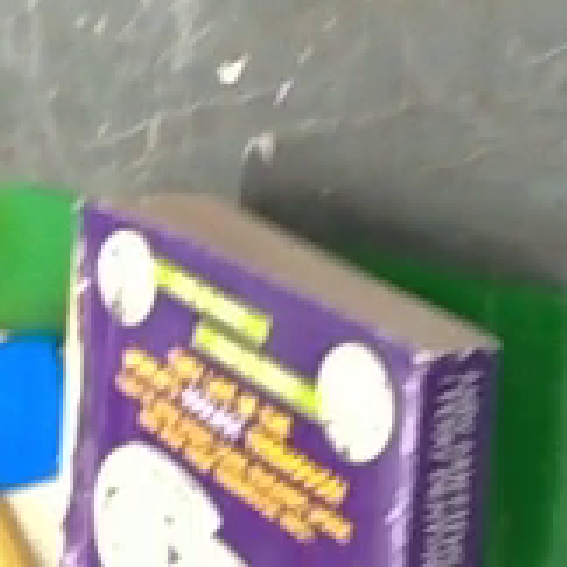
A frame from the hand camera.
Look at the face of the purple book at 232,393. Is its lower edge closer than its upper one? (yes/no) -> no
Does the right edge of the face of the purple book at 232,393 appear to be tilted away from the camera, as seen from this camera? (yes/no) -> no
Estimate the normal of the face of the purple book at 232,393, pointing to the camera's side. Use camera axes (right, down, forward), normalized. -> [-0.79, 0.09, -0.61]
